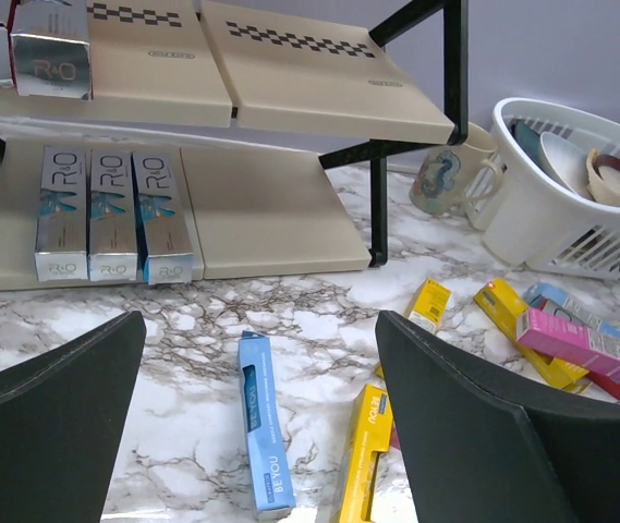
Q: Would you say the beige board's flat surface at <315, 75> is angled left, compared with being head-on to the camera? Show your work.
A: Normal (right, down, forward): (0.29, -0.67, -0.68)
Result: no
